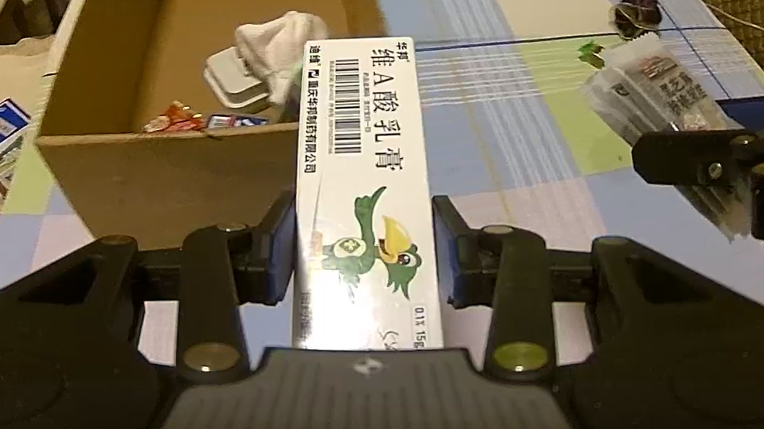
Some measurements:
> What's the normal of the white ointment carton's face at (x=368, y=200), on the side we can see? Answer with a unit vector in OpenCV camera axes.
(0.00, -0.41, -0.91)
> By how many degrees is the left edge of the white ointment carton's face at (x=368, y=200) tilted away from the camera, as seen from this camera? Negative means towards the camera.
2
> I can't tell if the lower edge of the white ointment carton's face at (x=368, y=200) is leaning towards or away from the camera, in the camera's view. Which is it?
Towards the camera
